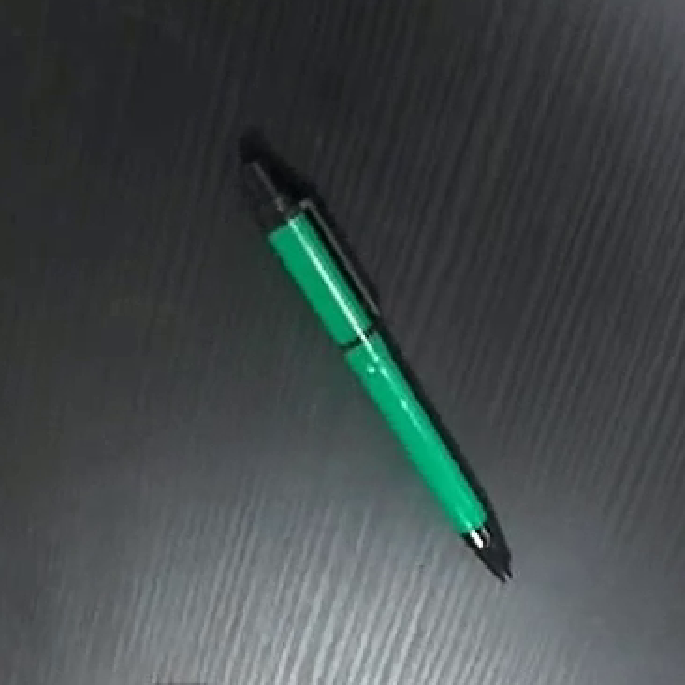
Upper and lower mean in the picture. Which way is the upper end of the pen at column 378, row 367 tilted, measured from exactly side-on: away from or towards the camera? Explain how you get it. Ends: upper column 245, row 143; lower column 505, row 581
Axis, lower to upper (right, down, forward): [-0.50, -0.82, -0.27]
Result: Towards the camera
